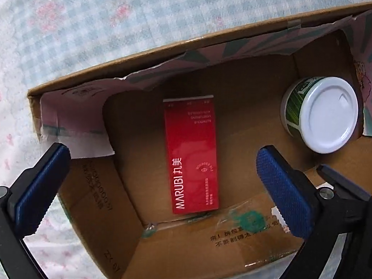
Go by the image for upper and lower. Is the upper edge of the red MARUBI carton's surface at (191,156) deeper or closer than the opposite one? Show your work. Normal (right, down, forward): x=0.10, y=0.21, z=-0.97
Result: closer
